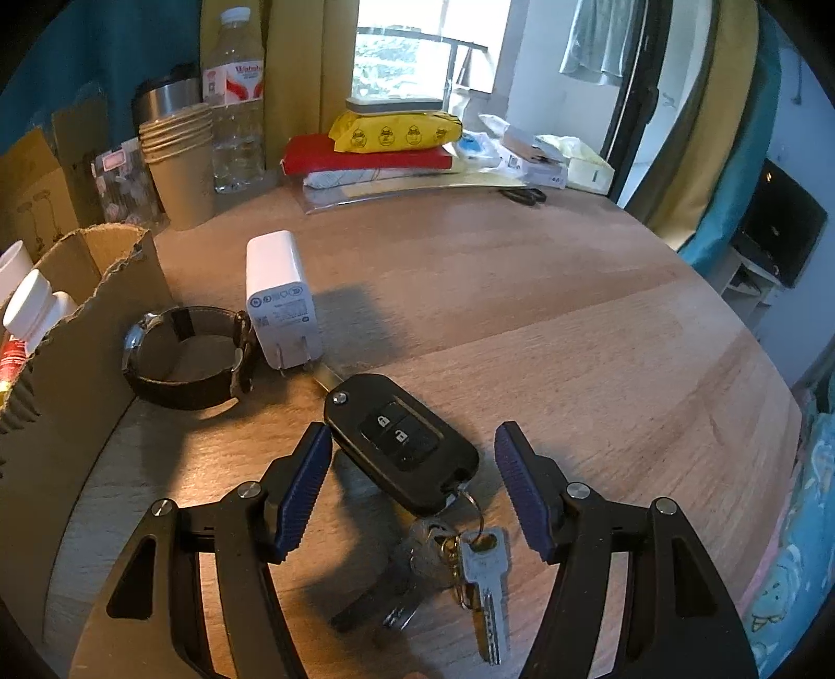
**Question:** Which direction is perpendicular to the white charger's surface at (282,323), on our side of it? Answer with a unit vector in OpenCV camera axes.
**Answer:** x=0.41, y=0.63, z=-0.67

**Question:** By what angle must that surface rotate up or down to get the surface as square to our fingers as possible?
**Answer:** turn it up by 28 degrees

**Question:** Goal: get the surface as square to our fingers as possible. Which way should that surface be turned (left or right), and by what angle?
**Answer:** turn it left by 26 degrees

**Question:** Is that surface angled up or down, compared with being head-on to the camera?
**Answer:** down

